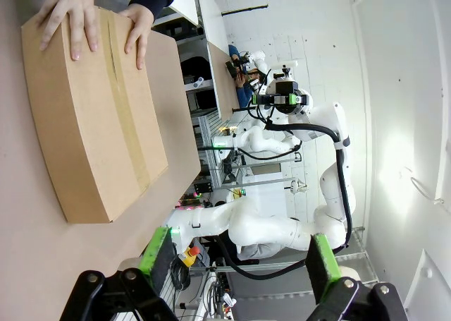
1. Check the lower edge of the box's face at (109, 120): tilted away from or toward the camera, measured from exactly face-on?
Toward the camera
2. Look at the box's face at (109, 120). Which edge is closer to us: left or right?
The left edge
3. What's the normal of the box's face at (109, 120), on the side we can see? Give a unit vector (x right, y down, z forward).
[0.97, -0.13, -0.23]
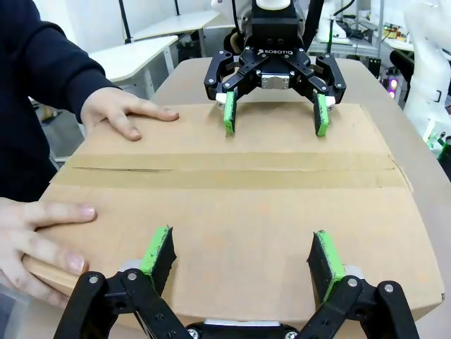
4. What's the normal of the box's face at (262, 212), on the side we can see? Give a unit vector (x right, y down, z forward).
[-0.12, -0.77, -0.63]
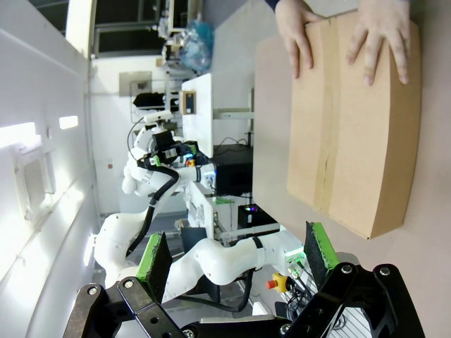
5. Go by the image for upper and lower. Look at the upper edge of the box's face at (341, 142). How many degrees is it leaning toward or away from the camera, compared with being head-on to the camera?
1° toward the camera
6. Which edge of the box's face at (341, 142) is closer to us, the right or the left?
The right edge
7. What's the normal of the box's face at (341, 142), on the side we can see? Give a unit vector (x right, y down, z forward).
[-0.95, 0.07, -0.31]
